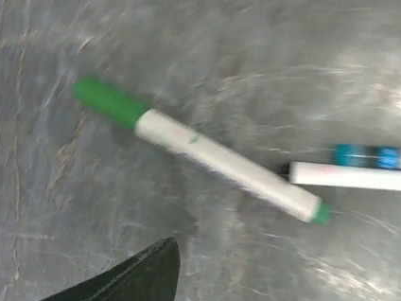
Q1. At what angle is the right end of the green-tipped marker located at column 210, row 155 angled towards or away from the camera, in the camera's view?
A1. 5° towards

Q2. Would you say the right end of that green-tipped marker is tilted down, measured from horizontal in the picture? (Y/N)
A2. Y

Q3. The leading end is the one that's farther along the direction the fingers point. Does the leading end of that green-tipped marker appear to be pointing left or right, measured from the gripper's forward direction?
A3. left

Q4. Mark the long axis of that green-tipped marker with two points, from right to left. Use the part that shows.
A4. column 328, row 218 and column 75, row 83

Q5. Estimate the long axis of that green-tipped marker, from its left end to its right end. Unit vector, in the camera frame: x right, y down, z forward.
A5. x=0.88, y=0.47, z=-0.11

